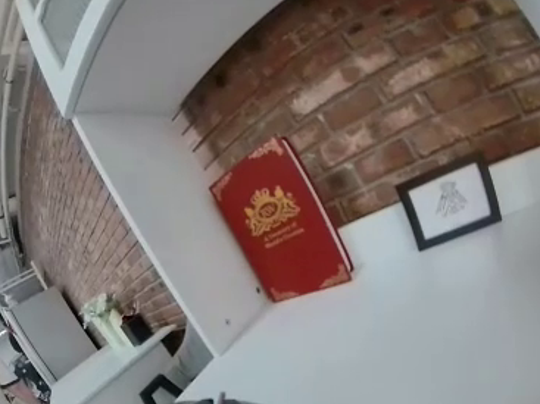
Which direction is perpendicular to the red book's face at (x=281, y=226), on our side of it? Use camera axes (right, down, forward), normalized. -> (-0.40, 0.14, -0.91)
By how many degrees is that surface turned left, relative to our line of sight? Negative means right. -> 21
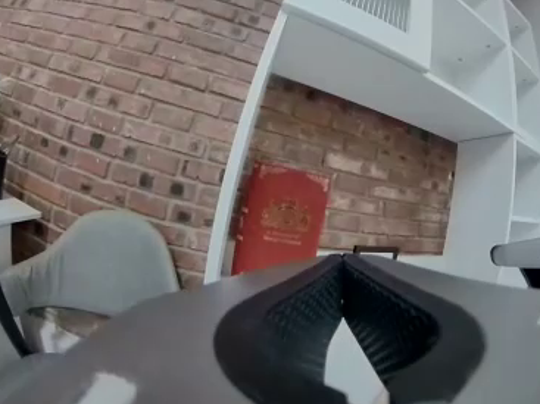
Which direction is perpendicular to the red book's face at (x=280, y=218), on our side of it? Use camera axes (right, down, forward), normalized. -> (0.08, 0.12, -0.99)
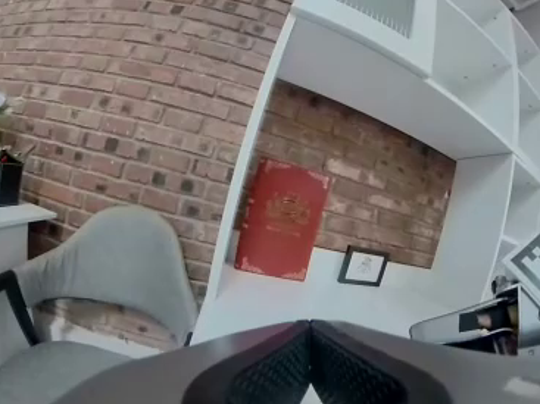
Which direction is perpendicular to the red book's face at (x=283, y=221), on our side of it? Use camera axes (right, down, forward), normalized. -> (0.09, 0.02, -1.00)
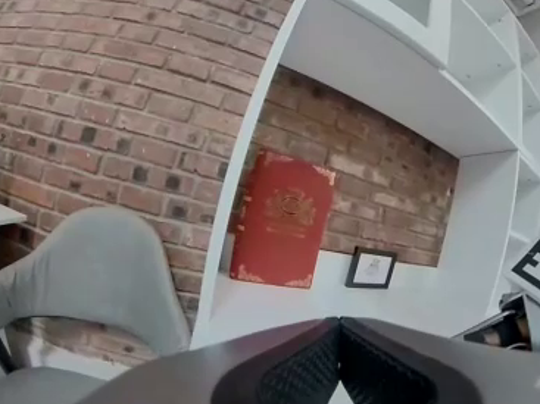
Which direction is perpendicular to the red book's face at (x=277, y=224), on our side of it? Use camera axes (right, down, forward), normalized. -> (0.13, 0.02, -0.99)
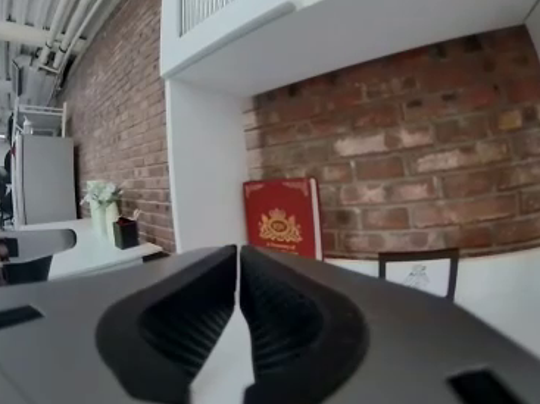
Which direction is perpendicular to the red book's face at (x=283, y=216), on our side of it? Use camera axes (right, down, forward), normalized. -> (-0.52, 0.19, -0.83)
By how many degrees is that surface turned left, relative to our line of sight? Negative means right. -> 29
